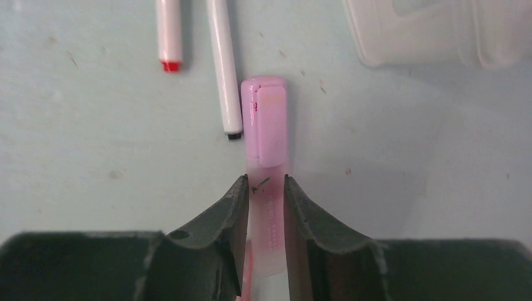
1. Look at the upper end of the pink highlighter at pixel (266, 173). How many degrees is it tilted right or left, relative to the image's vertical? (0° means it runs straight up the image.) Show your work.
Ends: upper (264, 76); lower (268, 276)
Result: 1 deg left
